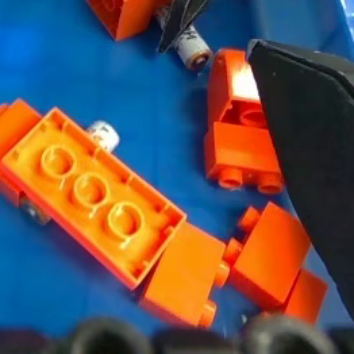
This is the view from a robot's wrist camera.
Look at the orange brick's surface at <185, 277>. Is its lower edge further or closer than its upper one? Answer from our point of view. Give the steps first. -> Normal (right, down, forward): [0.25, -0.33, -0.91]
Result: closer
